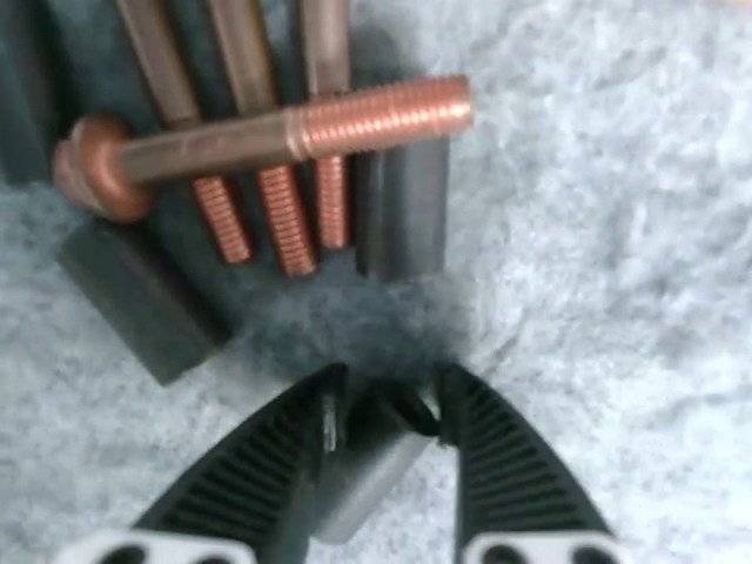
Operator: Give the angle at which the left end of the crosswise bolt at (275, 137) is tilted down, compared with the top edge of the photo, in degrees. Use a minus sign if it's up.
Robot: 11
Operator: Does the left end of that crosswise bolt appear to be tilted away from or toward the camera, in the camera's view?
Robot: Away from the camera.
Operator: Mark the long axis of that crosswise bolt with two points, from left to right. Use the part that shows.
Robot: (55, 180) and (470, 98)
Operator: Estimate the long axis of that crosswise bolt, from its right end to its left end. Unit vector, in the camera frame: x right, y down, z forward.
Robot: (-0.97, 0.14, 0.20)
